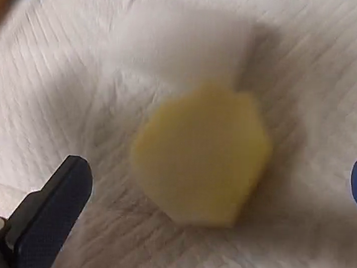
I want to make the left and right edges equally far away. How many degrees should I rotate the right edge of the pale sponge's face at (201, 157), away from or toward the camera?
Turn it 16° away from the camera
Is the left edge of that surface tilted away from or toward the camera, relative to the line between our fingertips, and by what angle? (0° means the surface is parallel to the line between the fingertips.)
12° away from the camera
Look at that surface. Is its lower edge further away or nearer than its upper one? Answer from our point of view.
Nearer
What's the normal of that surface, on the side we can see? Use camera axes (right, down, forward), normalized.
x=-0.33, y=-0.30, z=-0.90
